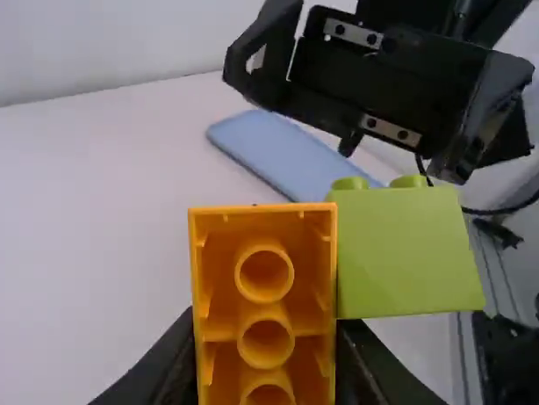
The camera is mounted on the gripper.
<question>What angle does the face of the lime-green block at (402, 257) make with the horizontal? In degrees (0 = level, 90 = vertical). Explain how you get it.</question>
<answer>Normal (right, down, forward): x=0.02, y=-0.40, z=-0.92
Up: x=0.44, y=-0.71, z=-0.55
Result: 37°</answer>
